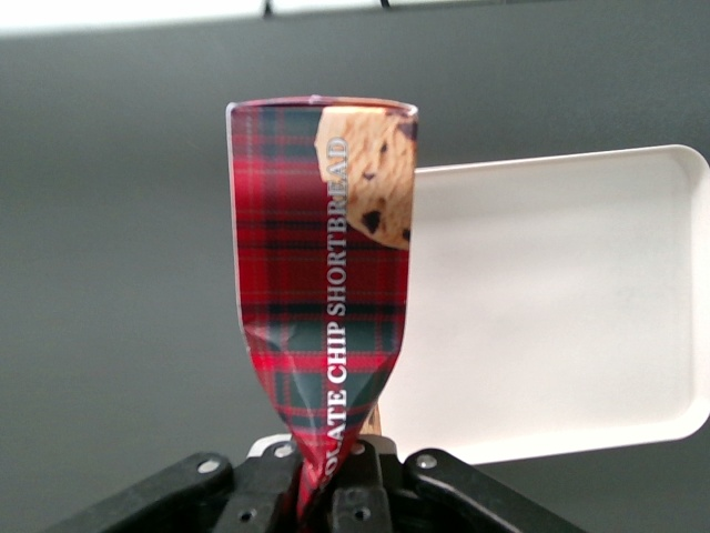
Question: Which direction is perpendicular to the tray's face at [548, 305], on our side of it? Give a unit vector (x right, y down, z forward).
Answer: [0.00, 0.08, -1.00]

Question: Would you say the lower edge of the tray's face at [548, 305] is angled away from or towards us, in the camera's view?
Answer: away

